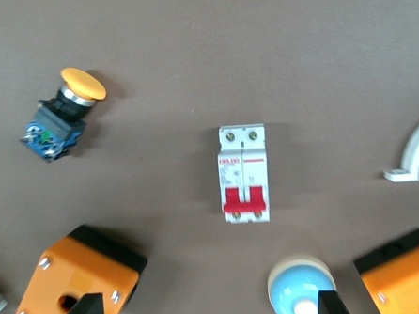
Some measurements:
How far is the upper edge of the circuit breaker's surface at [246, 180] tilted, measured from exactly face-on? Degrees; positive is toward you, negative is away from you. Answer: 5
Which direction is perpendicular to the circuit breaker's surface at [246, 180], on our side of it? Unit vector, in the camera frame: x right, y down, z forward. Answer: [-0.14, 0.03, -0.99]
